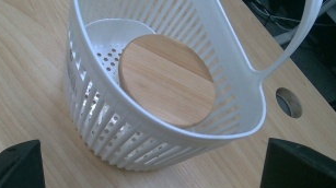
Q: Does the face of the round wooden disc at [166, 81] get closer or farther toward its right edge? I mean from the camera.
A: farther
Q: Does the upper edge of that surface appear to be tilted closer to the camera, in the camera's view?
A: nope
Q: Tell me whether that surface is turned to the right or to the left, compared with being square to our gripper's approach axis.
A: to the right
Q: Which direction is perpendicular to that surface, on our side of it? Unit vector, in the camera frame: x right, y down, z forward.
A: x=0.47, y=-0.48, z=-0.74
